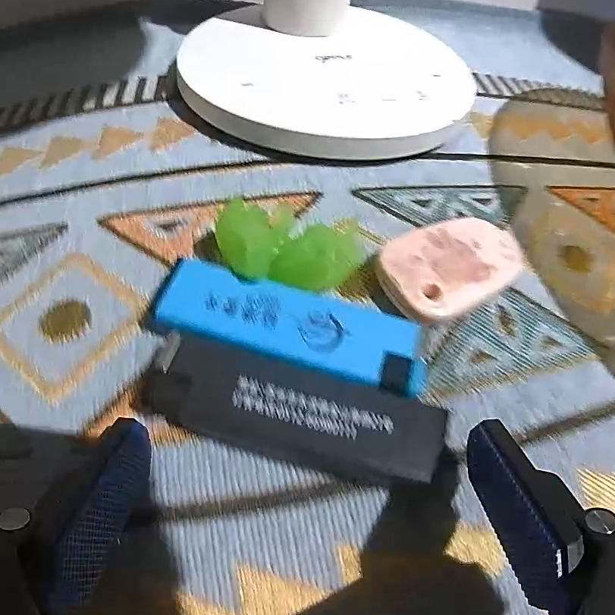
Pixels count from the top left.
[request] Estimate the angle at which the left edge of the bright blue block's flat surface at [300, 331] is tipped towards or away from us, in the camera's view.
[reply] 5° towards
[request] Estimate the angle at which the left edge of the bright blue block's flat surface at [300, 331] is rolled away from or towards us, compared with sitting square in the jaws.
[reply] 4° towards
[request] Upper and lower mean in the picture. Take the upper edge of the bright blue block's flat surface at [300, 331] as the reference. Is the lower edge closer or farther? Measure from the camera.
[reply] closer
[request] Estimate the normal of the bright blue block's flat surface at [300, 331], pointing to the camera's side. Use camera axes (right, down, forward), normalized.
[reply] [0.09, -0.54, -0.84]
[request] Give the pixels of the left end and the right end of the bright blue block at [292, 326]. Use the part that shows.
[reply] [156, 286] and [430, 364]
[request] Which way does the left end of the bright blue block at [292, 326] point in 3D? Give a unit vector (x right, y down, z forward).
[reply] [-0.96, -0.27, 0.06]
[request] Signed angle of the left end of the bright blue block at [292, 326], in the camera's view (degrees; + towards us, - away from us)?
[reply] -5
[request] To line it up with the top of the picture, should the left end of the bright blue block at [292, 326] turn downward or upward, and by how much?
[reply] turn it 16° down
